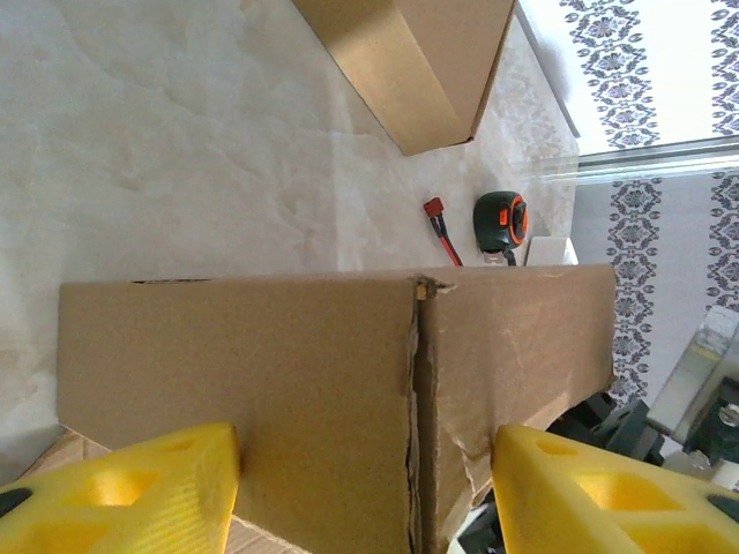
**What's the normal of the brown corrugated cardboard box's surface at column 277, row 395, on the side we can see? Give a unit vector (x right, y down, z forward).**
[-0.60, -0.05, -0.80]

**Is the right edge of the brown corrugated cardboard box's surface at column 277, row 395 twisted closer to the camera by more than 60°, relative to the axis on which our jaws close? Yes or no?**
no

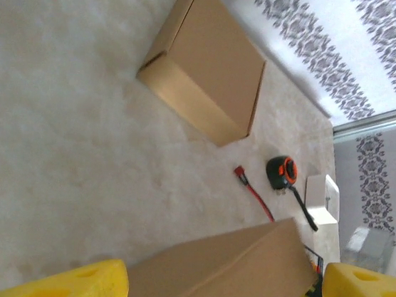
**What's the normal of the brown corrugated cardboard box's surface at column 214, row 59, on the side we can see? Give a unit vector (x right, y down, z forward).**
[0.68, -0.22, -0.70]

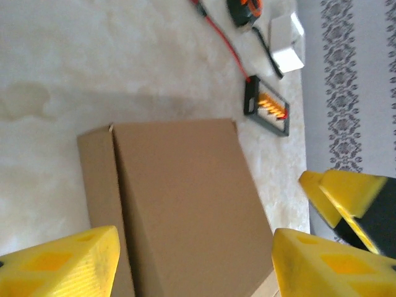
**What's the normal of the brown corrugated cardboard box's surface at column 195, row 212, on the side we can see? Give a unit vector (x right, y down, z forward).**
[0.69, -0.31, -0.65]

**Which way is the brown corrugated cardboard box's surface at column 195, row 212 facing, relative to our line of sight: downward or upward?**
up

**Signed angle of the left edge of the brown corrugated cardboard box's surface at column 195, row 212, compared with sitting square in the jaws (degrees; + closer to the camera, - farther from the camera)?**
43

